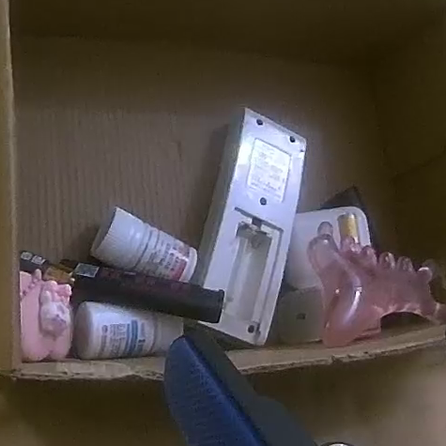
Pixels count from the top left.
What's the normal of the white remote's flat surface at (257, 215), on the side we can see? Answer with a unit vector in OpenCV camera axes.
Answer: x=0.48, y=-0.24, z=-0.84
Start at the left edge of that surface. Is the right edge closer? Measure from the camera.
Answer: no
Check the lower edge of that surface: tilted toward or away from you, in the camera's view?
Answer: toward
